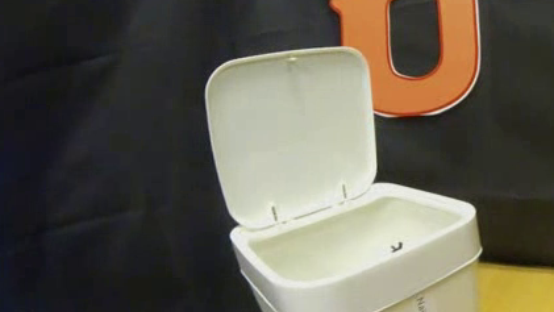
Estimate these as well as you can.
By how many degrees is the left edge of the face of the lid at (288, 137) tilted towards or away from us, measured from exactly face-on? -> 25 degrees towards
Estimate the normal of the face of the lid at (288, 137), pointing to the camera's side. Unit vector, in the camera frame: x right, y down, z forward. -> (0.40, 0.14, -0.91)
